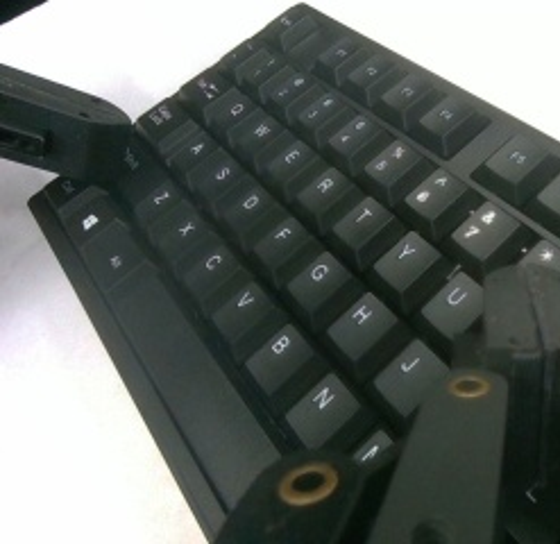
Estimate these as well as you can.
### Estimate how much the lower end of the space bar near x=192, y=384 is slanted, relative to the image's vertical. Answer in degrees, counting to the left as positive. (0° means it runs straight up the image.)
-32

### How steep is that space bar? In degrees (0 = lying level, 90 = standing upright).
0°

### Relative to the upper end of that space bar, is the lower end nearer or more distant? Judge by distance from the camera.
nearer

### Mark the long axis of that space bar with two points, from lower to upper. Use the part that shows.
x=258, y=489 and x=124, y=275

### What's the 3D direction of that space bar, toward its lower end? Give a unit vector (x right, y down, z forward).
(0.46, 0.55, -0.69)

